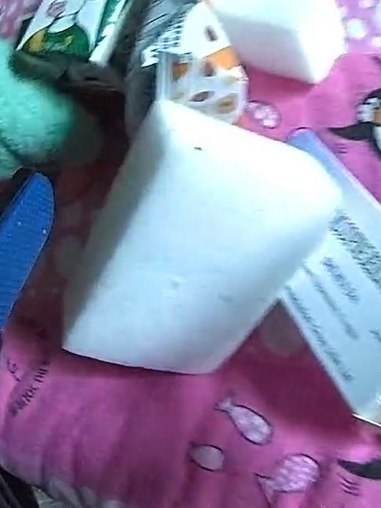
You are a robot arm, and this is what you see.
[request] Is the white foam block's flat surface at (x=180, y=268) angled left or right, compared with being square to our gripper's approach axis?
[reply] Right
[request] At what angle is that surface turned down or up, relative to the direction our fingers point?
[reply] 2° down
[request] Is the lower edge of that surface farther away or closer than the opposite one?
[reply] Farther away
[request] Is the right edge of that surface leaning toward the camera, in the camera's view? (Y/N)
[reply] N
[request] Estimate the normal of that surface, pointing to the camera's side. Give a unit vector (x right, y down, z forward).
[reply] (0.15, 0.66, -0.74)
